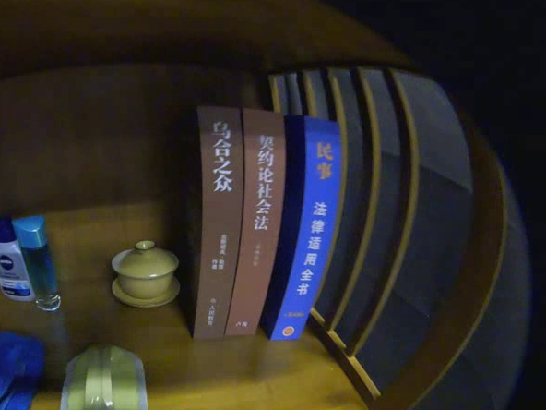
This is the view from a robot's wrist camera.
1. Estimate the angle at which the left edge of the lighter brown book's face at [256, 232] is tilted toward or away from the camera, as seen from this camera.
21° toward
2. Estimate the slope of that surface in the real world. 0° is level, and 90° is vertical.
88°
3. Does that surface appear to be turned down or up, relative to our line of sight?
down
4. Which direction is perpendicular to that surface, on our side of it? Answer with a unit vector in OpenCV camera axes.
[0.40, 0.25, -0.88]
